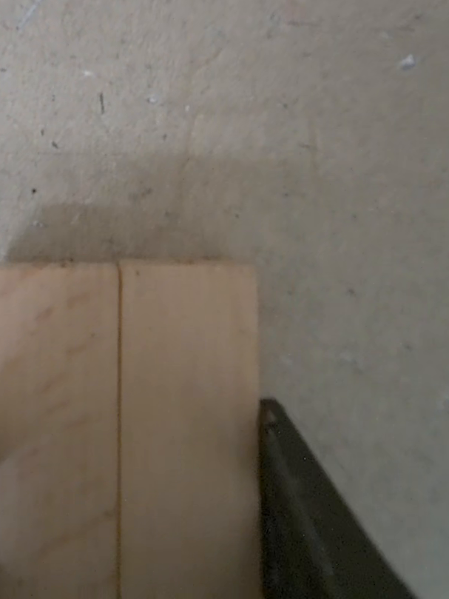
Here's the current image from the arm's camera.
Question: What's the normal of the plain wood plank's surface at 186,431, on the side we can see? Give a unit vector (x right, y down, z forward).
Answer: [0.26, 0.12, -0.96]

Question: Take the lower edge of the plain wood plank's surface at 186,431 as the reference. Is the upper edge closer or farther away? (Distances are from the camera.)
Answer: Closer.

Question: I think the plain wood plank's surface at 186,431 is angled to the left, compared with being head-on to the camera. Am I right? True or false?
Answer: False.

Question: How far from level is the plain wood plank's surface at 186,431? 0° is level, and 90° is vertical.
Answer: 3 degrees.

